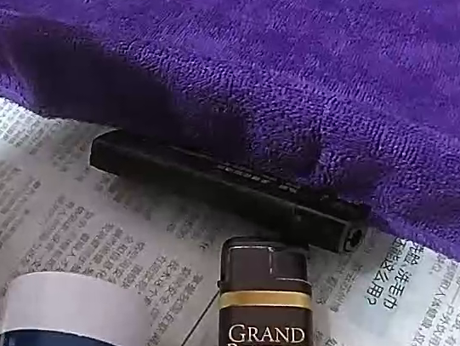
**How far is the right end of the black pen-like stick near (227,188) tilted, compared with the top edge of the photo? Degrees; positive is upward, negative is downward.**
-19

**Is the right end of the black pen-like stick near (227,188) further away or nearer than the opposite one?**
nearer

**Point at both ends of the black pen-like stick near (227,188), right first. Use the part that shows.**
(363,237) and (91,142)

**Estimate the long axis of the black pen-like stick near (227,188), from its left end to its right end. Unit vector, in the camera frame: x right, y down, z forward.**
[0.89, 0.30, -0.35]

